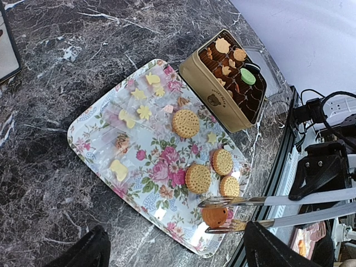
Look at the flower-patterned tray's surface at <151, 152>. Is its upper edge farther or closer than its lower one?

farther

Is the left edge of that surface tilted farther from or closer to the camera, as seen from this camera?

closer

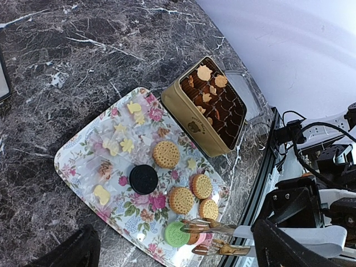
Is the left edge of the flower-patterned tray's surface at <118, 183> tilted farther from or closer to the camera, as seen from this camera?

closer

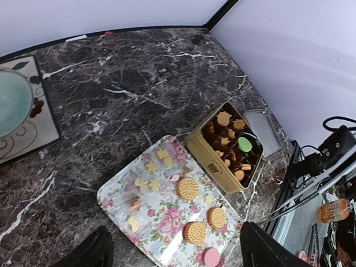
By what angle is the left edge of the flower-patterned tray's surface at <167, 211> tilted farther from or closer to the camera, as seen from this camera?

closer by 29°

